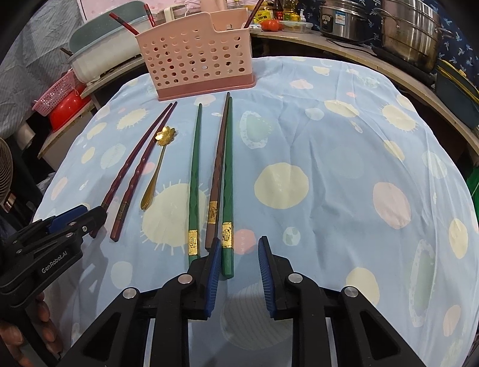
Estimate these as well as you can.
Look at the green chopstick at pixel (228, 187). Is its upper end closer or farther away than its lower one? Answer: farther away
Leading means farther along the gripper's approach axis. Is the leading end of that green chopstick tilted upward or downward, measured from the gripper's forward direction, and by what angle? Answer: up by 41 degrees
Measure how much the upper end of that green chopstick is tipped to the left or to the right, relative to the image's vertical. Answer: right by 1 degree
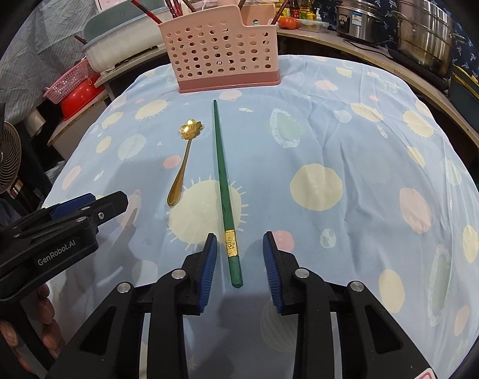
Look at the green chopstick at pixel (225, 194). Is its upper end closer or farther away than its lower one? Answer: farther away
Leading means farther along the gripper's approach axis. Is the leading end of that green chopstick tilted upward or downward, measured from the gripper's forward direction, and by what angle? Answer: up by 39 degrees
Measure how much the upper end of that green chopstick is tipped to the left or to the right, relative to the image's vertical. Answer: left by 7 degrees
